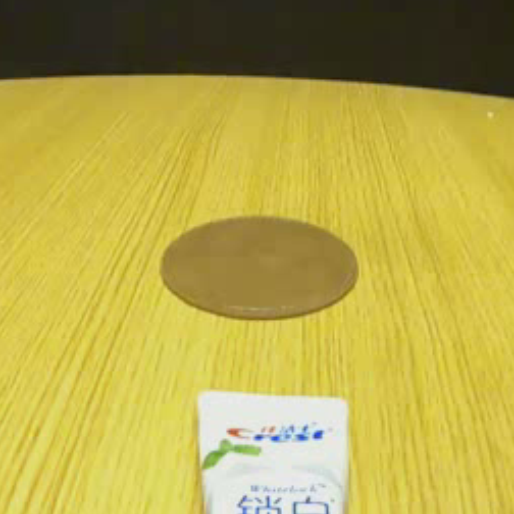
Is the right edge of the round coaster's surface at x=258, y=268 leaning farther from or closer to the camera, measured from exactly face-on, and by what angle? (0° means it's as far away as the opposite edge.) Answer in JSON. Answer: {"direction": "farther", "degrees": 3}
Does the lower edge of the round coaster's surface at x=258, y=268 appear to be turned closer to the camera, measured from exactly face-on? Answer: Yes.
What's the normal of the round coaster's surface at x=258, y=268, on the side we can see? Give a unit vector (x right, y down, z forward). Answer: (0.03, -0.85, -0.52)
